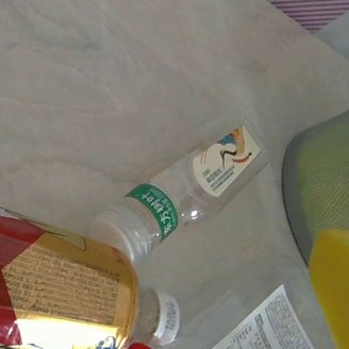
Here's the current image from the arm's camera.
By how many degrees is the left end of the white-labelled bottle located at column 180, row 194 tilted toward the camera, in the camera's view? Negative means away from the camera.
34
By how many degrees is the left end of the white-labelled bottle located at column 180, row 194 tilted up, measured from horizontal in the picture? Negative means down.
-35
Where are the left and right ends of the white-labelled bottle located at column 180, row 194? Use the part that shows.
column 100, row 250 and column 260, row 136
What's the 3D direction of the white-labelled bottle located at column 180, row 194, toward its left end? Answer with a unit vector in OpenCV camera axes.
x=-0.69, y=0.47, z=-0.55
